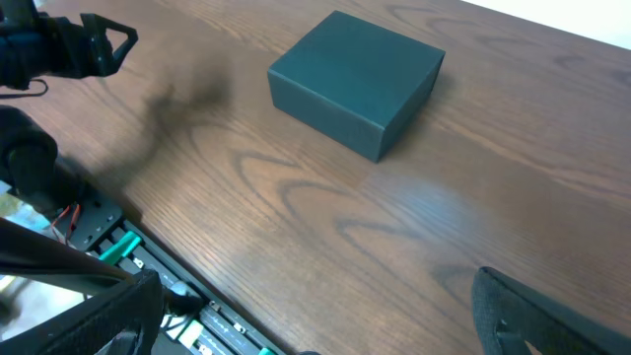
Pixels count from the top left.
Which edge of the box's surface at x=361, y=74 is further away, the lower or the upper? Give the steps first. Normal (right, down, forward): [-0.06, -0.50, -0.87]
Result: Upper
